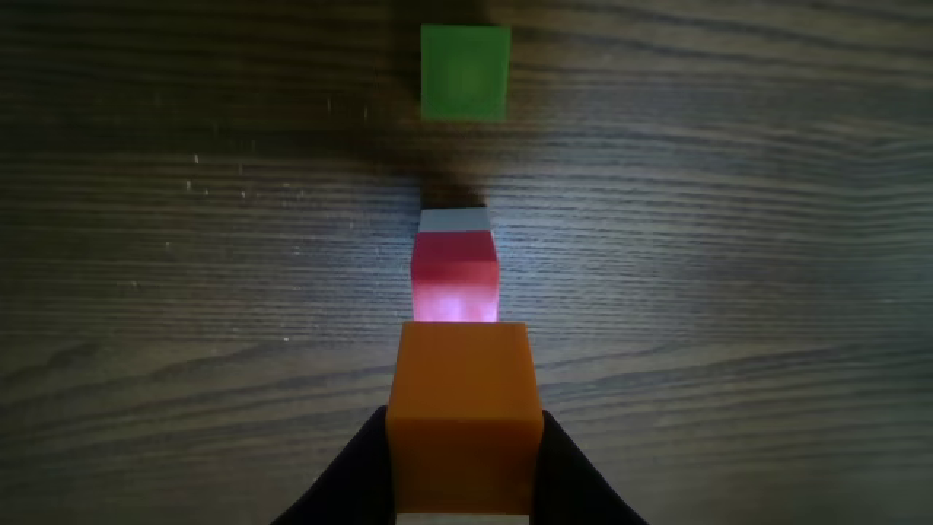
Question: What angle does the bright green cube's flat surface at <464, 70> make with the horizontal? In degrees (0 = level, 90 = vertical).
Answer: 1°

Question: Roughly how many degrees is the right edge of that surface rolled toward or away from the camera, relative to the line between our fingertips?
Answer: Away by 6°

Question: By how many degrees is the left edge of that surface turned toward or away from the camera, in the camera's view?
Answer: Toward by 3°

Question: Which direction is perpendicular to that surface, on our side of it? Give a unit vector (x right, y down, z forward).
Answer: [0.06, 0.37, -0.93]

